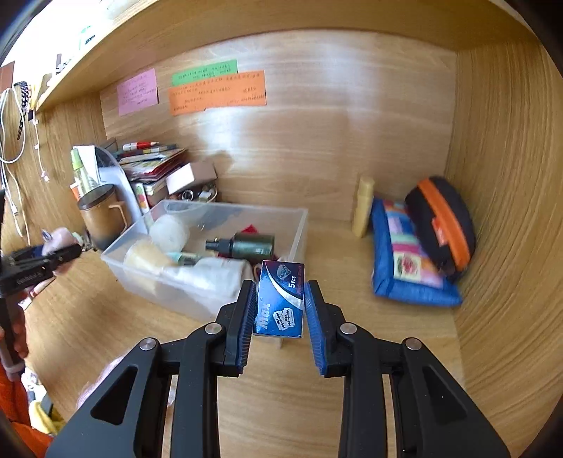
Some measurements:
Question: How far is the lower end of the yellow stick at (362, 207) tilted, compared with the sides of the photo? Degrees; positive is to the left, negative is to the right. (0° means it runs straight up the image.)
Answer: 9

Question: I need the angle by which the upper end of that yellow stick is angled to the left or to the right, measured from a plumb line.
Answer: 2 degrees left

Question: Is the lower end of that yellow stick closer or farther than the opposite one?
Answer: farther

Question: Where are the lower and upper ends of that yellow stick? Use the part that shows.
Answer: (357, 237) and (366, 176)

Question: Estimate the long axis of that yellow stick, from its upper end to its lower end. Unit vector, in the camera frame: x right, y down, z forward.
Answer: [0.05, 0.82, 0.57]

